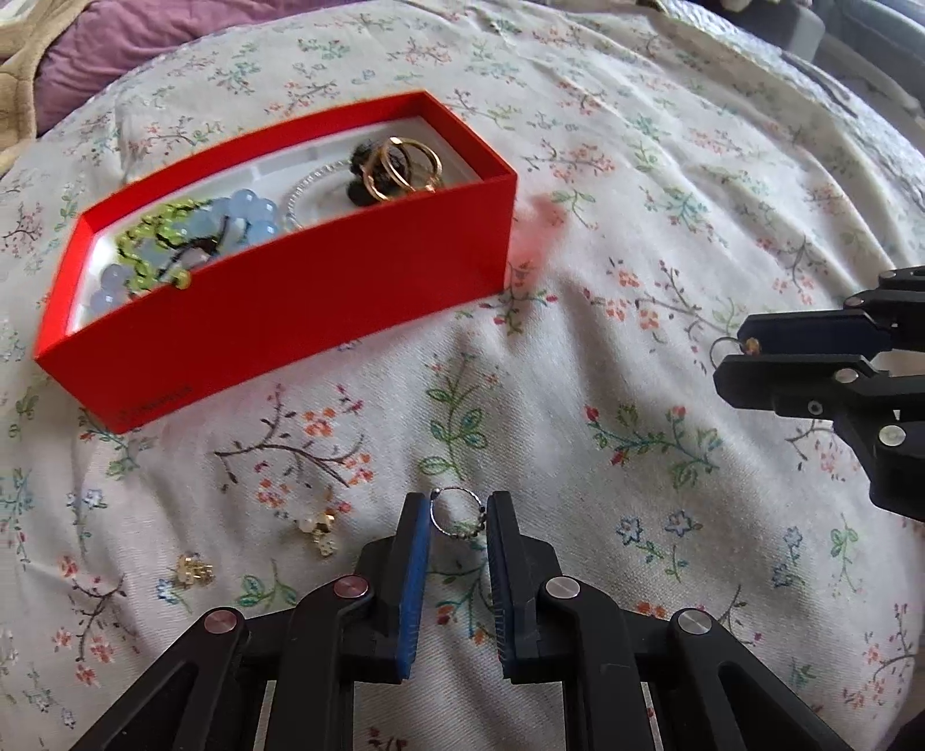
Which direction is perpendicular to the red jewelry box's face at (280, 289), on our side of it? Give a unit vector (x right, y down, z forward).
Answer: x=0.40, y=0.77, z=-0.50
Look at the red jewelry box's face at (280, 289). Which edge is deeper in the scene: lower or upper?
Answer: the lower edge
